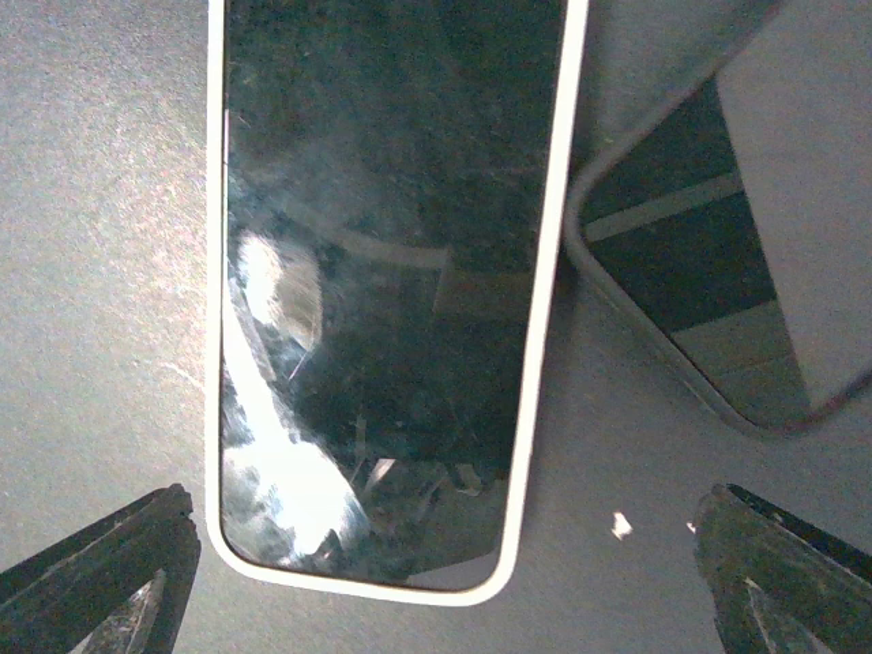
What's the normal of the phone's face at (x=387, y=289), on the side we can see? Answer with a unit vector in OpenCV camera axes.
[-0.08, 0.19, -0.98]

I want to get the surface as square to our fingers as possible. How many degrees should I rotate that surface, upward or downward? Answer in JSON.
{"turn": "down", "degrees": 15}

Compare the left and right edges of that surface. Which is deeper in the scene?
Left

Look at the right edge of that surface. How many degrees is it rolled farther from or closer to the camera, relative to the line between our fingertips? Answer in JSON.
{"direction": "closer", "degrees": 4}

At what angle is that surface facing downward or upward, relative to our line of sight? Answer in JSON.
{"direction": "down", "degrees": 7}

